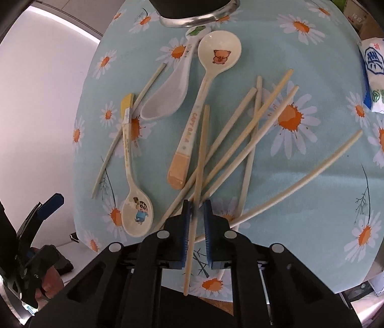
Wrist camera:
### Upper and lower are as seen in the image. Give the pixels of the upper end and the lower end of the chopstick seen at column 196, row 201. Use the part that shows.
column 207, row 105 and column 185, row 295

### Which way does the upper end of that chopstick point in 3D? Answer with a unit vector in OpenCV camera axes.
[0.10, -0.99, -0.03]

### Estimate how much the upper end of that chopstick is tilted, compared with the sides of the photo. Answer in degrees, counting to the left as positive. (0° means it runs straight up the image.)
-6

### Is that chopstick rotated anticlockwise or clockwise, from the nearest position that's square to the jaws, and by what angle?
6 degrees clockwise

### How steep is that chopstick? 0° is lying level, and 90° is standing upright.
0 degrees

